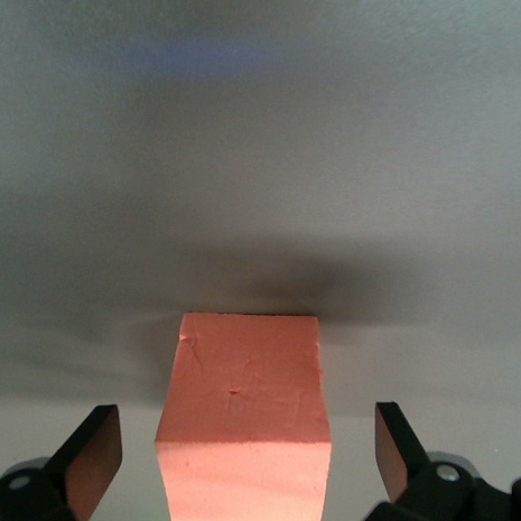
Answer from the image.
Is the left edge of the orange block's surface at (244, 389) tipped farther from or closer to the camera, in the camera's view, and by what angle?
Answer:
3° farther
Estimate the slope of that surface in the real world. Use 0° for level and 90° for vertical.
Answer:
89°
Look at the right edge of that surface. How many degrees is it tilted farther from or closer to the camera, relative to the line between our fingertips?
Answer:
1° farther
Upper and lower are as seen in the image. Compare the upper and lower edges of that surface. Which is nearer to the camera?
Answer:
Lower
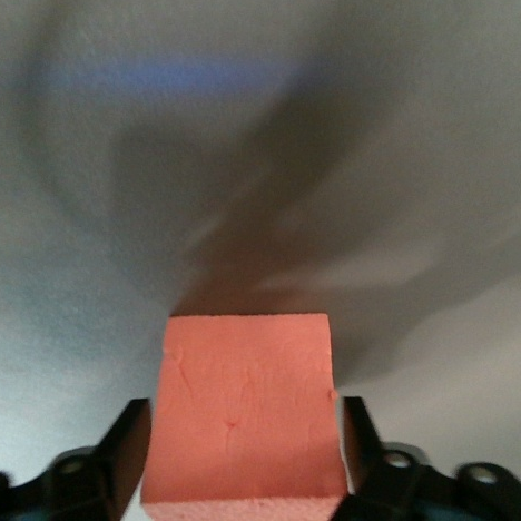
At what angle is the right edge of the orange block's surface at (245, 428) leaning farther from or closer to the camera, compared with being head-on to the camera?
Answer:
3° closer
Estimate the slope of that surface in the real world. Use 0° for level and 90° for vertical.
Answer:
82°
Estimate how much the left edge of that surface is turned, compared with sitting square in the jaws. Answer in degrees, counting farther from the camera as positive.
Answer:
0
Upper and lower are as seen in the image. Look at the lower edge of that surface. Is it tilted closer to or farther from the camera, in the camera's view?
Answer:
Closer
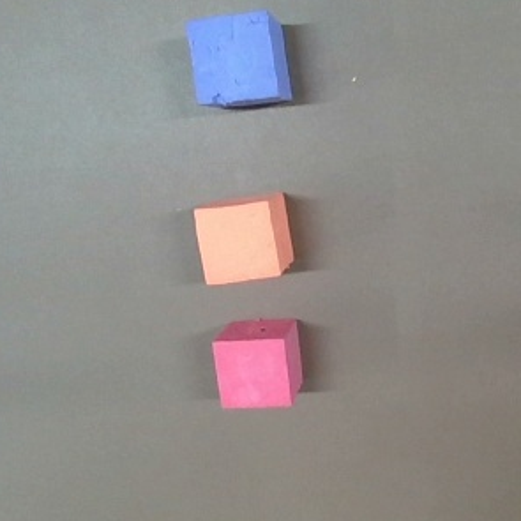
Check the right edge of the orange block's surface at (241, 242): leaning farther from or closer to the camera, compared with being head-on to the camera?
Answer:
Closer
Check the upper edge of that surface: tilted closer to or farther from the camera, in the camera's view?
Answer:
Closer
